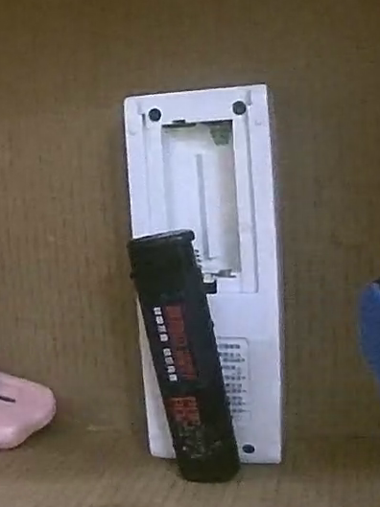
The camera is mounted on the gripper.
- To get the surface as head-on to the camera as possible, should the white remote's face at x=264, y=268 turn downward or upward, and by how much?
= turn it up by 11 degrees
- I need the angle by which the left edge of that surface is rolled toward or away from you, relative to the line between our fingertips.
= away by 17 degrees
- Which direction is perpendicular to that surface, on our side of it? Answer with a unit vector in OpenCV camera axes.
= (-0.24, 0.16, -0.96)
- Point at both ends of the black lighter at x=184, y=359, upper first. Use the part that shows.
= x=157, y=232 and x=212, y=485
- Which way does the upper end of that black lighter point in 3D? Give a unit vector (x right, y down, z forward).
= (-0.21, -0.97, -0.14)
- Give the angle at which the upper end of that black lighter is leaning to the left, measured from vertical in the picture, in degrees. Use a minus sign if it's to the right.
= 12
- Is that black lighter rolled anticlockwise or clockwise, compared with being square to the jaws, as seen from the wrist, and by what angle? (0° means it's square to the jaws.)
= anticlockwise by 13 degrees
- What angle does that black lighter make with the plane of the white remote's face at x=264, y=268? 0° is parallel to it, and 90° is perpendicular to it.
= 1 degree
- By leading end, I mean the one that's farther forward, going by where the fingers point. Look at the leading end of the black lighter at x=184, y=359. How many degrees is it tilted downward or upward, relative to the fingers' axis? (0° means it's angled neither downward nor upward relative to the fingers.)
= up by 70 degrees
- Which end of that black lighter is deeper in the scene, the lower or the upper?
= lower
